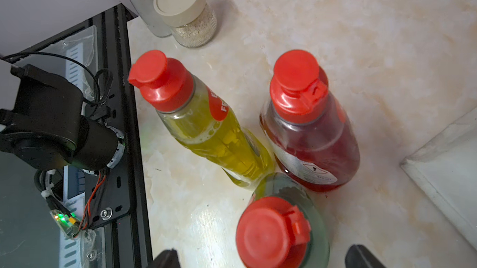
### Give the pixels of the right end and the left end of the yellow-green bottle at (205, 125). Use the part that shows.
(264, 180) and (136, 61)

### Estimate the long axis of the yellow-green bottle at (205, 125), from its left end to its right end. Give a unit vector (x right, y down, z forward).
[0.51, 0.51, 0.69]

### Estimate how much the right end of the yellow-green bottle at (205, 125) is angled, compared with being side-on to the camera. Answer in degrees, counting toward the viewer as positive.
-42

